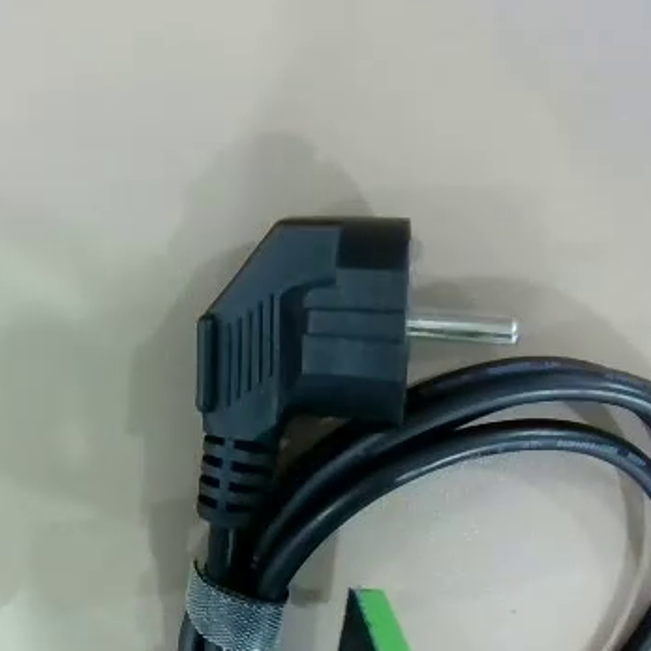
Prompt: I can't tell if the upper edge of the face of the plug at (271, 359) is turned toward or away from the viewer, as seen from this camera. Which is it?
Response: toward

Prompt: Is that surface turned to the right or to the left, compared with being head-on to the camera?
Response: left

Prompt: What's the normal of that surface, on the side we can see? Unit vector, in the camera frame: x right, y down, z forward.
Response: [-0.16, 0.20, -0.97]

